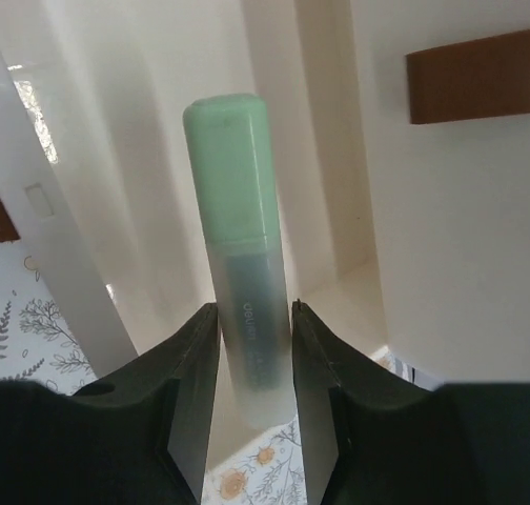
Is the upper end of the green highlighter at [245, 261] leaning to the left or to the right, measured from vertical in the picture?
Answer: To the left.
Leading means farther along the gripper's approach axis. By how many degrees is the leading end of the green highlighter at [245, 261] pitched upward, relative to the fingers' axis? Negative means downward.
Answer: 63
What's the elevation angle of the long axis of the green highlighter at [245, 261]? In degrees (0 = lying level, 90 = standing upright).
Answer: 3 degrees.
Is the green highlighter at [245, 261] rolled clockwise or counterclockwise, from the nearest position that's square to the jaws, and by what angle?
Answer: 7 degrees counterclockwise.
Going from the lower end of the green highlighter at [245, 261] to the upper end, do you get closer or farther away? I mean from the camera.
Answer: Closer.
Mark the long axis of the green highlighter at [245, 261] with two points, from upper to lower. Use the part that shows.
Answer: [222, 96] and [268, 427]
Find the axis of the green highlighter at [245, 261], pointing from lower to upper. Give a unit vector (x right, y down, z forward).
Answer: x=-0.11, y=-0.92, z=-0.37
